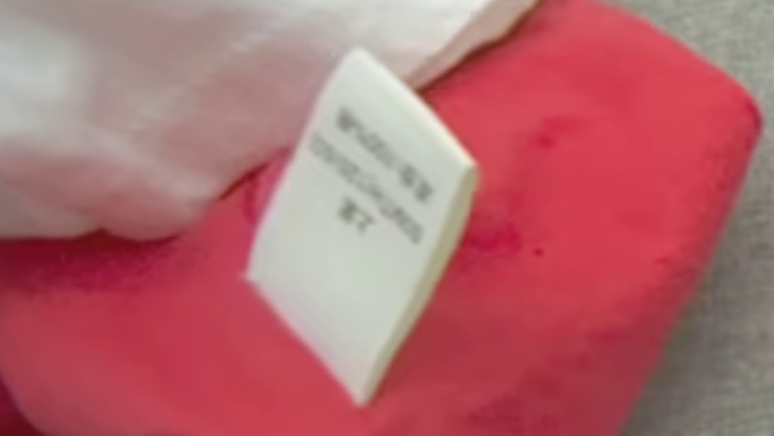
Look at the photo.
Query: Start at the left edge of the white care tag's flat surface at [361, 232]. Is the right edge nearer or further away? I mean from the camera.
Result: nearer
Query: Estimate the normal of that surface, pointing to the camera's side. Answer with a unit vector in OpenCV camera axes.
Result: (-0.79, -0.05, -0.61)
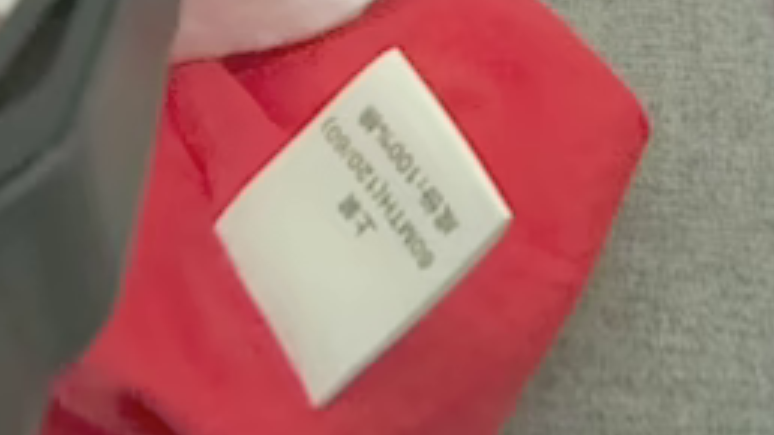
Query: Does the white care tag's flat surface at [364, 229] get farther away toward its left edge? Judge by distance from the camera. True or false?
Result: true
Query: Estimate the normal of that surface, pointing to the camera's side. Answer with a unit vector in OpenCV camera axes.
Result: (-0.46, -0.06, -0.89)
